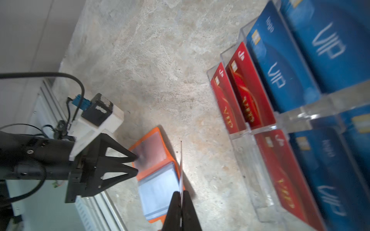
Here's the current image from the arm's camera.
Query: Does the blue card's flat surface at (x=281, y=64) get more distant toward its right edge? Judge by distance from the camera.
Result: no
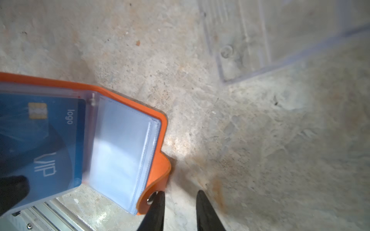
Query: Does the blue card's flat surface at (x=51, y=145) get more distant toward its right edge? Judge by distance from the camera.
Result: yes
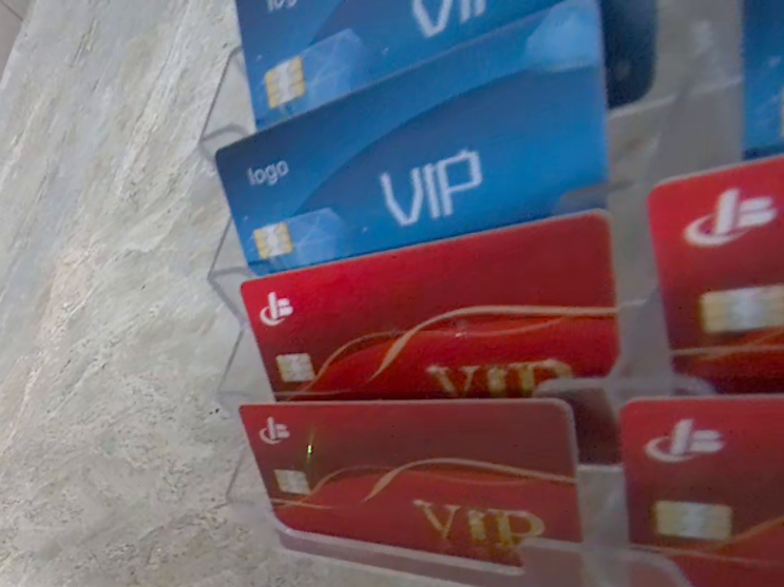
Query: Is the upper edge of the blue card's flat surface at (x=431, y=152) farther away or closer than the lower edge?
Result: closer
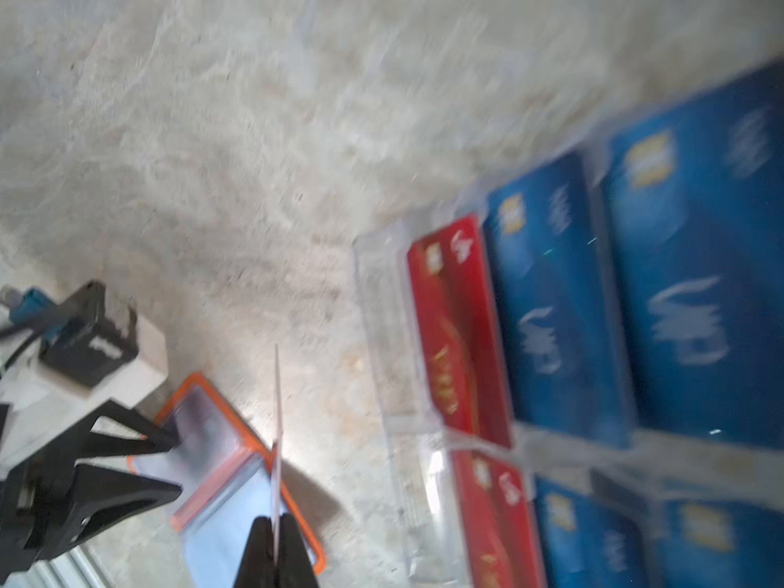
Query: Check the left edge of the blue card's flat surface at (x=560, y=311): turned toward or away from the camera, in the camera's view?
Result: away
